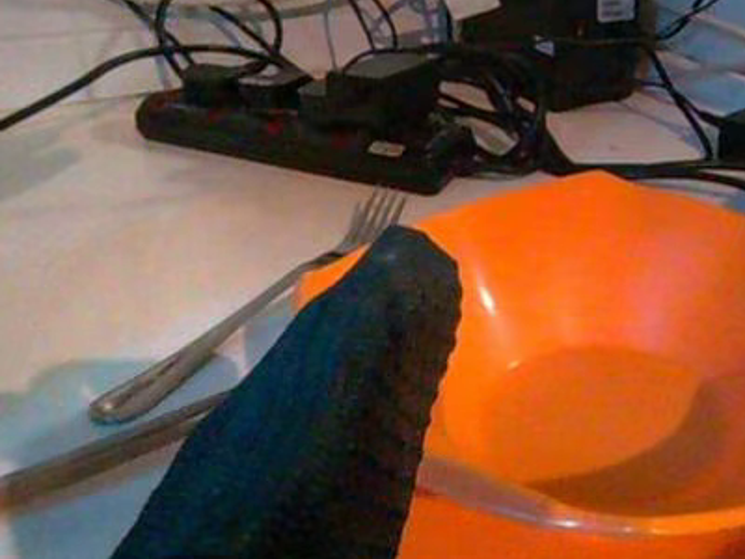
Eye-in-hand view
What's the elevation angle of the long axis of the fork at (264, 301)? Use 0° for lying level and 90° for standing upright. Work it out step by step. Ends: left (97, 425); right (403, 197)
Axis, right to left (right, down, forward): x=-0.51, y=0.46, z=-0.73
Up: x=-0.14, y=-0.87, z=-0.48
Result: 1°
